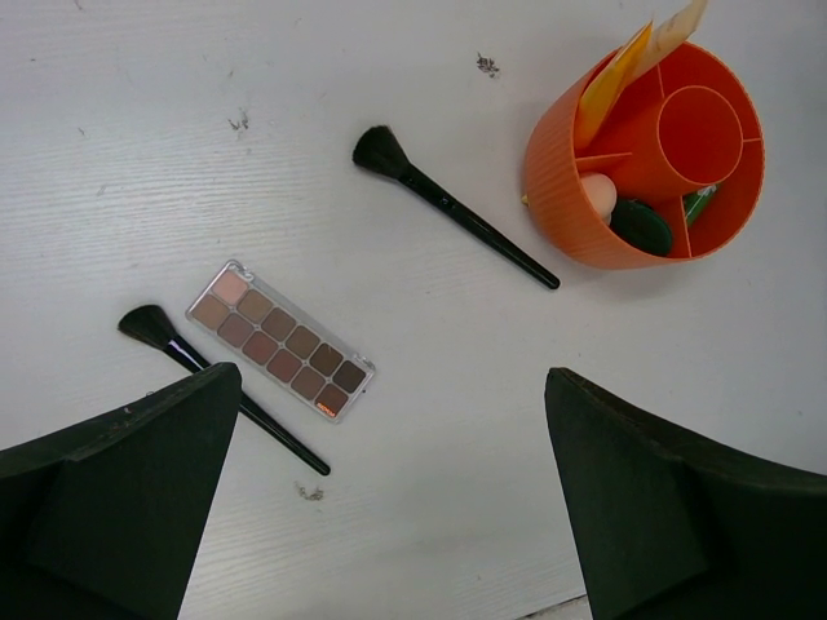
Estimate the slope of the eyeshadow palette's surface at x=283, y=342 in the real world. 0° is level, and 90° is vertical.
1 degree
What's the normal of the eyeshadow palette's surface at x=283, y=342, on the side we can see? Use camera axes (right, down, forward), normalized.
(0.23, -0.05, -0.97)
